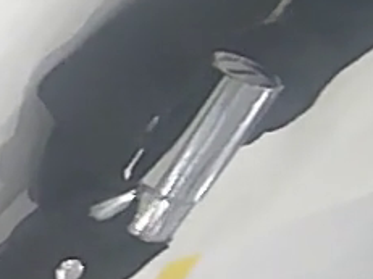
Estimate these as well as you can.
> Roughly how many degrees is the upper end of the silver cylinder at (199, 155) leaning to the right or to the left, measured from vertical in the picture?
To the right by 37 degrees.
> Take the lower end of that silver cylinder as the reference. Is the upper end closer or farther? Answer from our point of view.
Closer.
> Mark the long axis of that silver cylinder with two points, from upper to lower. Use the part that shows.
(264, 65) and (136, 237)
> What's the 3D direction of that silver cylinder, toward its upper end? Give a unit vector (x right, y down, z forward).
[0.48, -0.82, -0.32]
